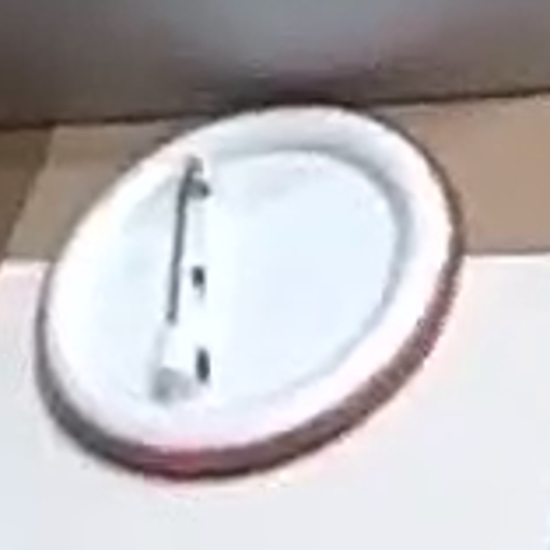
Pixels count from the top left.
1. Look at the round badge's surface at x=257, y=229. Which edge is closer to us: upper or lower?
lower
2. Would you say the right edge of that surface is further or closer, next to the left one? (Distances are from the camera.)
closer
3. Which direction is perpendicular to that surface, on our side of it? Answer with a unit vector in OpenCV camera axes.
x=-0.36, y=-0.60, z=-0.71
